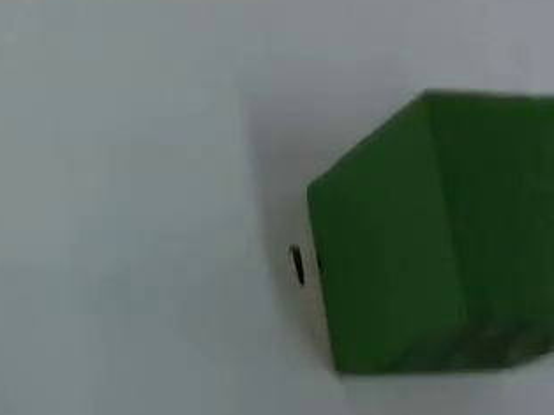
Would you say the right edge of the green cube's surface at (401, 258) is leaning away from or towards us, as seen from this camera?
towards
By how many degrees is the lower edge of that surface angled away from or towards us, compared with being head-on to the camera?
away by 3 degrees
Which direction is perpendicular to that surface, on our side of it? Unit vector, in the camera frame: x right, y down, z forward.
x=-0.90, y=0.01, z=-0.44
